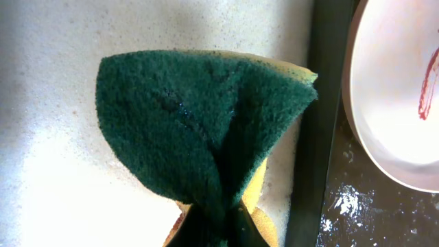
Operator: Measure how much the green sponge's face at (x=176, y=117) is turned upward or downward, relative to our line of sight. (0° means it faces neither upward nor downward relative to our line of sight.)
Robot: Down by 10 deg.
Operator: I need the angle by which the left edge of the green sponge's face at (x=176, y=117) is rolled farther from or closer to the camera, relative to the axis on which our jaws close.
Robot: Closer by 5 deg.
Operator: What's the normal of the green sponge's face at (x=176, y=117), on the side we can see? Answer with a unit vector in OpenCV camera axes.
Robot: (0.09, 0.20, -0.98)
